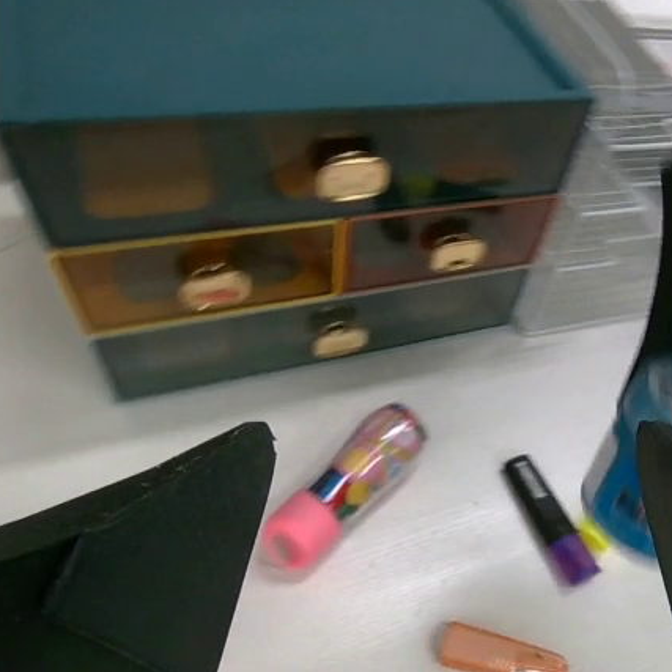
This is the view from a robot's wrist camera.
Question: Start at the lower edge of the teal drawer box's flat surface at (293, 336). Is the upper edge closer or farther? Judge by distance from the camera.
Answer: Closer.

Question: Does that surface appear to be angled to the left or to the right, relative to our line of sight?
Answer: Right.

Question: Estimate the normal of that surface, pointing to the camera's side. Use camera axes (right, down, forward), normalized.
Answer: [0.27, 0.76, -0.59]

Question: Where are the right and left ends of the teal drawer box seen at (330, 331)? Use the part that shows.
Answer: (530, 293) and (102, 374)

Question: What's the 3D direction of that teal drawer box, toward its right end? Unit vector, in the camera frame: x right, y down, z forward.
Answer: [0.96, -0.19, 0.19]

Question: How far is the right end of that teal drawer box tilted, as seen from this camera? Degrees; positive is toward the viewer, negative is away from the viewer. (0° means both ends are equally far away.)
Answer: -12

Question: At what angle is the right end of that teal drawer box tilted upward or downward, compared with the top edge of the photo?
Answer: Up by 11°.

